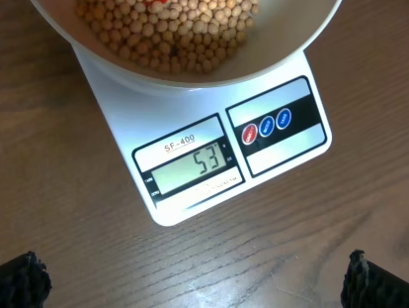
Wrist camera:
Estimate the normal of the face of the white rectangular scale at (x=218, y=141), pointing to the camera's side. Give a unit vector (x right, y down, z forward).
[0.20, 0.08, -0.98]
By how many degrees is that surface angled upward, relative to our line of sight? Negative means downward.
-3
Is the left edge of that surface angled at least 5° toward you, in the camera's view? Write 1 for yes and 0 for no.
1
